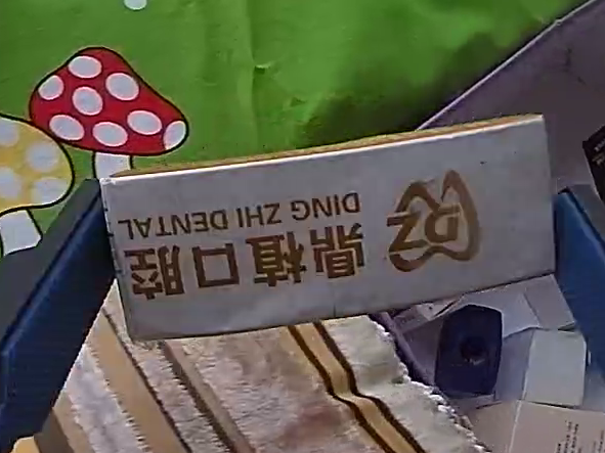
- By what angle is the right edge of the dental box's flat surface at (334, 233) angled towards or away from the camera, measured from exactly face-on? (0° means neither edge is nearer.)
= away from the camera by 5 deg
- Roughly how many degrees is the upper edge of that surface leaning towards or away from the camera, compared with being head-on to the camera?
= towards the camera by 11 deg
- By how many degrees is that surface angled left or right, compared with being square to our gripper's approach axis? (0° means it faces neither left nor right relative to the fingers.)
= right by 4 deg
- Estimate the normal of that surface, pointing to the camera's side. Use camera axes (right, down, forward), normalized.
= (0.03, 0.19, -0.98)
